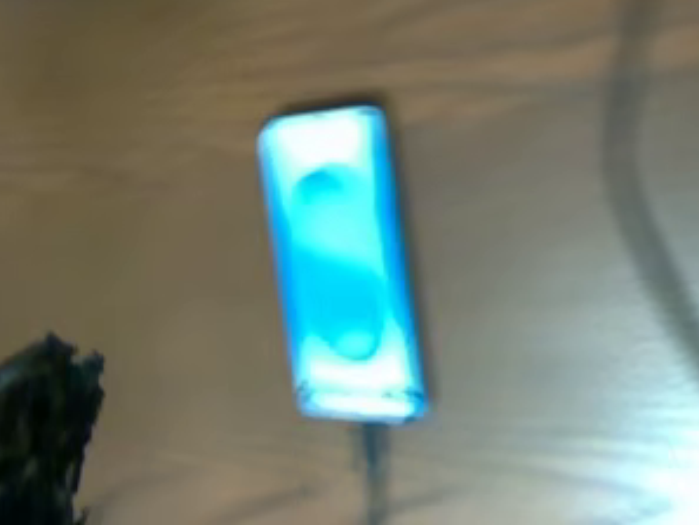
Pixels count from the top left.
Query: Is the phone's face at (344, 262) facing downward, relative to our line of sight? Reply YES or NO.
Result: YES
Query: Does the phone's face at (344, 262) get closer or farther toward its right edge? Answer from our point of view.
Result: Closer.
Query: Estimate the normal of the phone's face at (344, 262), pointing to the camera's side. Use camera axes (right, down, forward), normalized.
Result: [-0.58, 0.24, -0.78]
